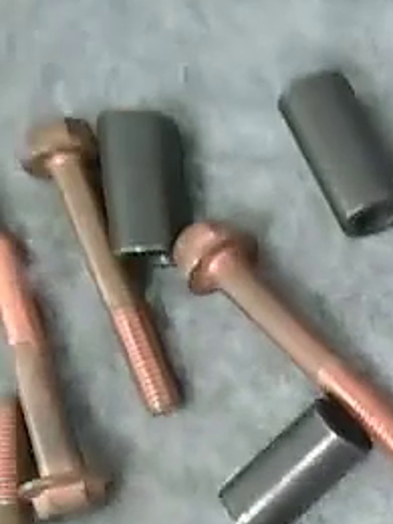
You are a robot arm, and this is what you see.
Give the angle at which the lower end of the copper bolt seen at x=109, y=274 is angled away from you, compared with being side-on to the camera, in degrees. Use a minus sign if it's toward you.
-16
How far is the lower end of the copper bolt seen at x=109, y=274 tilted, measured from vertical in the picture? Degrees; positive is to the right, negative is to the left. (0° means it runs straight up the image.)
23
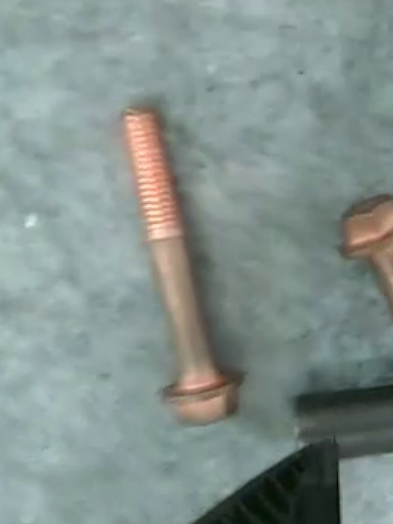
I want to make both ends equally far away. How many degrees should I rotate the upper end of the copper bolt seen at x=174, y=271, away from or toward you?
turn it 5° away from me
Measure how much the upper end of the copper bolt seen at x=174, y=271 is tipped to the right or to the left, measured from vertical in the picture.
13° left
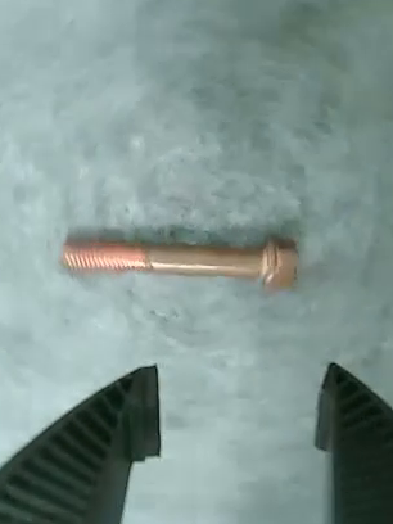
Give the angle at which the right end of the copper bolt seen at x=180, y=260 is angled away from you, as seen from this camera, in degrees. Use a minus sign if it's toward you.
1
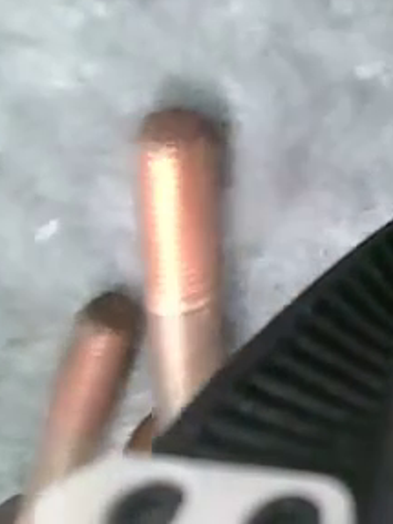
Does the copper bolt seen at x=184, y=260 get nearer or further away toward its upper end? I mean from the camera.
nearer
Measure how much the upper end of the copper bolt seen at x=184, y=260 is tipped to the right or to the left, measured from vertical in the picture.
3° left
